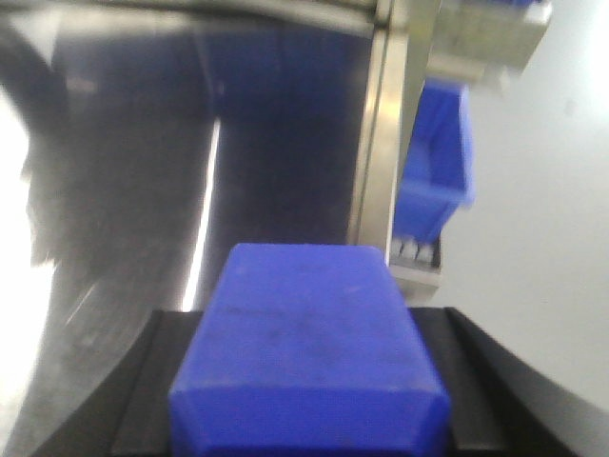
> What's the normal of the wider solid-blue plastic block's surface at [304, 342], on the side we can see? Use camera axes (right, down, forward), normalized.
[-0.01, -0.94, -0.33]
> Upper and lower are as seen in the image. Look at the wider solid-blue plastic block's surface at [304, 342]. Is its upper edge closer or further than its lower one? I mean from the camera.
Further.
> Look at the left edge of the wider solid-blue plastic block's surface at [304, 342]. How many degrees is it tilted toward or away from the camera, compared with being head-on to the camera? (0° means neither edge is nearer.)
Away by 1°.
